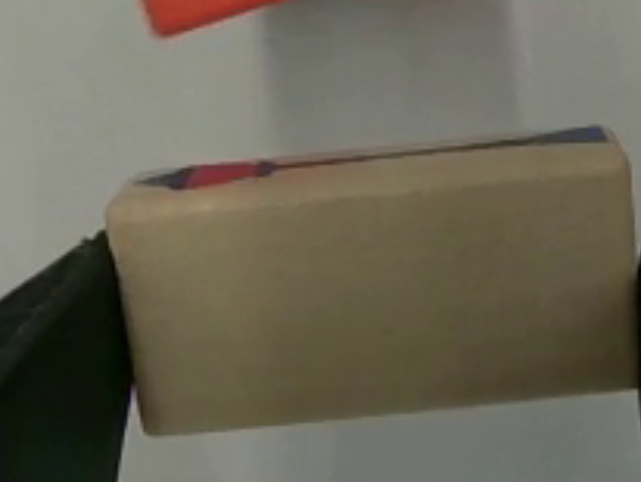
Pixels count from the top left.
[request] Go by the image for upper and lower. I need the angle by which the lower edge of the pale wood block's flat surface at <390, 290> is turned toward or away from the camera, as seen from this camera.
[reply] 22 degrees away
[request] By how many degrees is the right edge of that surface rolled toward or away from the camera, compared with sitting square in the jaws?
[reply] 1 degree away
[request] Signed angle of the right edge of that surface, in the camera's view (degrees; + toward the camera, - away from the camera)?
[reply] 1
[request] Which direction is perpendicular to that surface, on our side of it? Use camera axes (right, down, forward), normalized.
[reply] x=-0.07, y=0.34, z=-0.94
